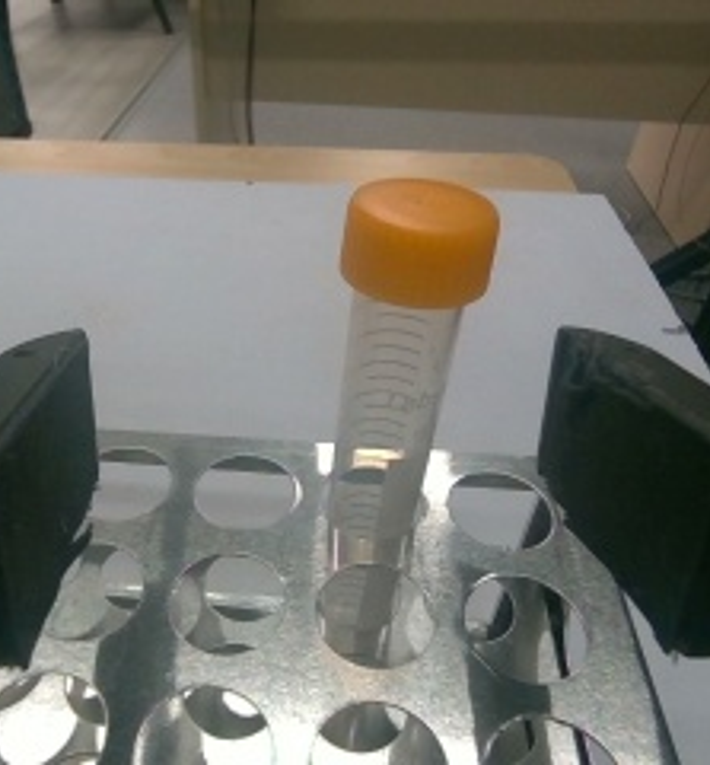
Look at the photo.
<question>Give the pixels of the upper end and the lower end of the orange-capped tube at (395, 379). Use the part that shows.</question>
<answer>(425, 180) and (365, 575)</answer>
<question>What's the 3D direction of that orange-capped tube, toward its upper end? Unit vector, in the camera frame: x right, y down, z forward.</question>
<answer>(0.08, -0.79, -0.60)</answer>
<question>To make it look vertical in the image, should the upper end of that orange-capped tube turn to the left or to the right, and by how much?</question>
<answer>Turn it left by 9 degrees.</answer>
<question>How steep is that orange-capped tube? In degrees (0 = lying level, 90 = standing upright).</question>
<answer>87 degrees.</answer>
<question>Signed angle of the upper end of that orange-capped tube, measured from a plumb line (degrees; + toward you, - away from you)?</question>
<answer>-3</answer>
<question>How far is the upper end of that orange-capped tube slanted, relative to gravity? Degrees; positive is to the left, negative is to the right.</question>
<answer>0</answer>
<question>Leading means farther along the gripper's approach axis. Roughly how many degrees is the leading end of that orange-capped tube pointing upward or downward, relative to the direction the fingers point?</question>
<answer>Down by 71 degrees.</answer>
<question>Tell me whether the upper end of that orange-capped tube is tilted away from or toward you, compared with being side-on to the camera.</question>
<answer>Toward.</answer>
